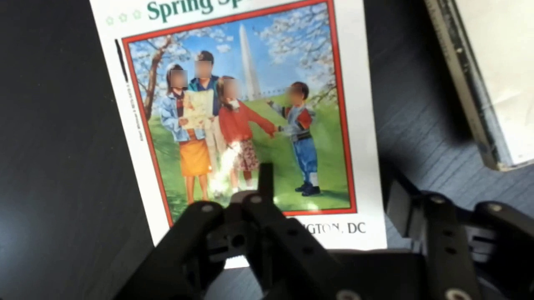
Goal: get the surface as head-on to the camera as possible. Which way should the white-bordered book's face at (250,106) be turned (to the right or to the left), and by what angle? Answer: Turn it right by 12 degrees
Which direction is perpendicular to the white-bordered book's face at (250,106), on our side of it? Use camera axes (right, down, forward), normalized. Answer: x=-0.15, y=0.22, z=-0.96
